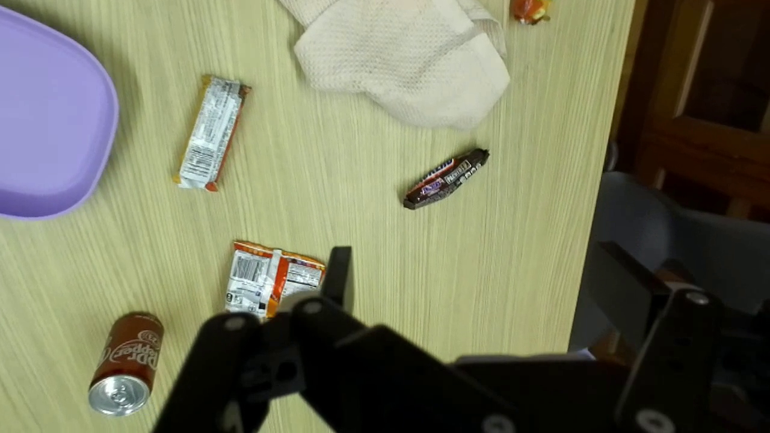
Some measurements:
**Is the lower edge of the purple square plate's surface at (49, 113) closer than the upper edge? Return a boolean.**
false

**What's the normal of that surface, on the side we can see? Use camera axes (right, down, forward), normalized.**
(0.30, 0.41, -0.86)

